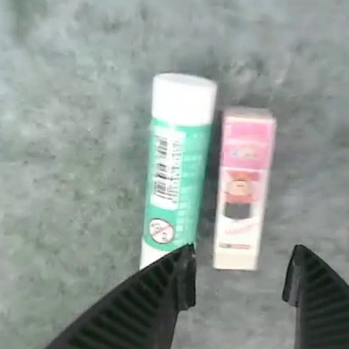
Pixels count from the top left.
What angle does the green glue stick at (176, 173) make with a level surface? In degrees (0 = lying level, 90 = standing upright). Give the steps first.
Ends: lower (164, 269); upper (188, 74)
Axis, upper to lower (right, down, forward): x=-0.11, y=0.91, z=0.40
Up: x=-0.15, y=0.34, z=-0.93
Result: 2 degrees.
